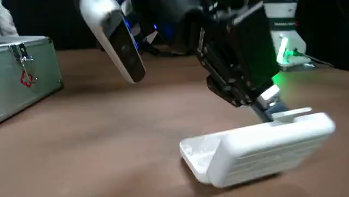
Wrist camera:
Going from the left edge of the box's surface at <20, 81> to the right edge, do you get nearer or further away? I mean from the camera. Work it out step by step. Normal (right, down, forward): x=1.00, y=0.04, z=-0.07
Result: Further away.
